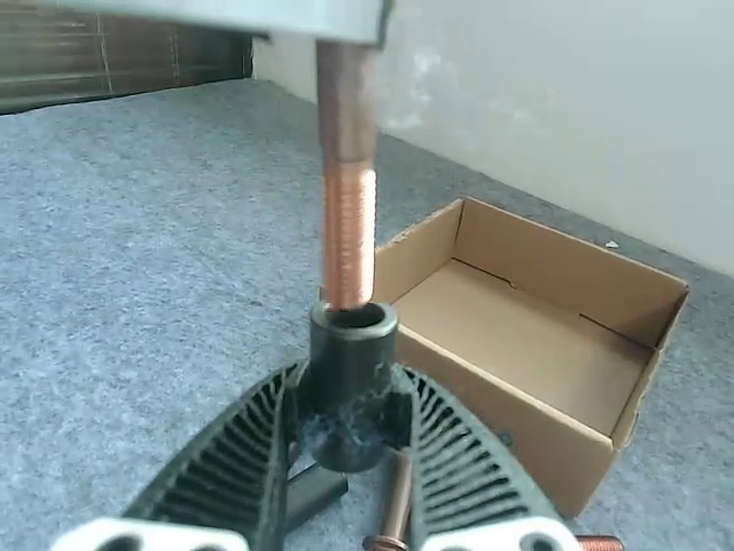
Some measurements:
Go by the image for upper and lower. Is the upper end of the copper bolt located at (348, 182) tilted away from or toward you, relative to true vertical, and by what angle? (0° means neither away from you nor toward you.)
Away from me by 1°.
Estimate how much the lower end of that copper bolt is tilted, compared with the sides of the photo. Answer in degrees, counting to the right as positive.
0
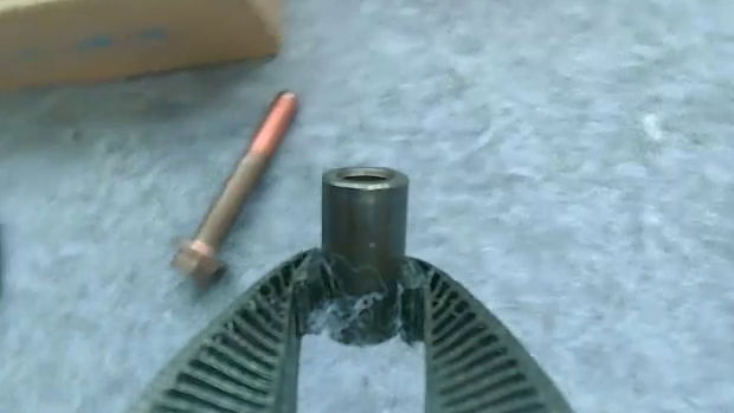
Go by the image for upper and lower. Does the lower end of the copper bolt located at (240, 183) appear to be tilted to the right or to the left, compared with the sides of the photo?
To the left.
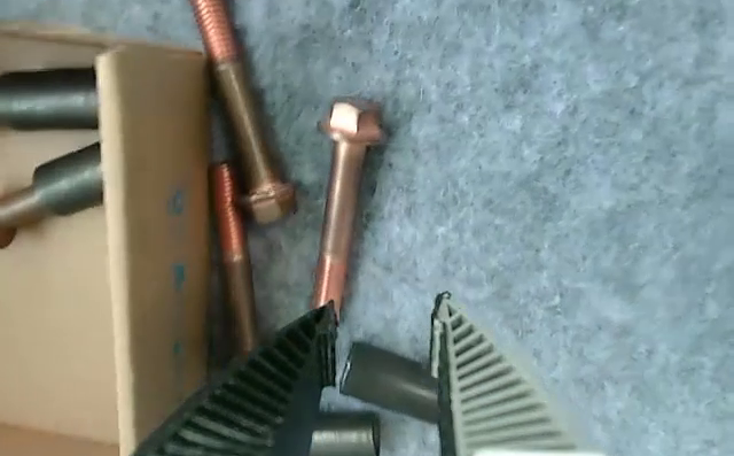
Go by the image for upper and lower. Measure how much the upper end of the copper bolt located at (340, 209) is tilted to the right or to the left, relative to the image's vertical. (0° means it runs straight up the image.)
To the right by 8°.
